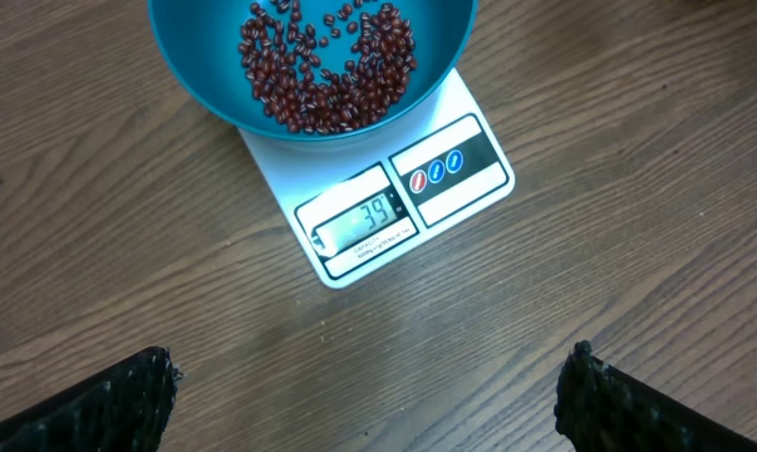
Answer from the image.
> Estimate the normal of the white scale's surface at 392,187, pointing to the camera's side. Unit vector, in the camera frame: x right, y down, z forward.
x=0.07, y=-0.03, z=-1.00
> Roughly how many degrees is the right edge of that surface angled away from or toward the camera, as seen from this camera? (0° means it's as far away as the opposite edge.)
Away by 6 degrees
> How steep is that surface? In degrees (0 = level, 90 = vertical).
6 degrees
